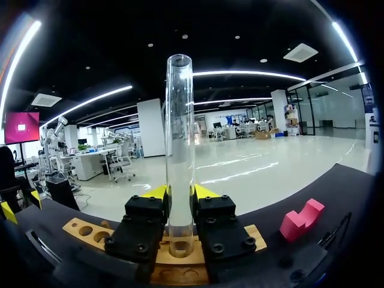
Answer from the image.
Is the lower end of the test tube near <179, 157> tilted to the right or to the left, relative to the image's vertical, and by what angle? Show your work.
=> Ends: lower <181, 257>; upper <180, 54>
Result: 0 deg.
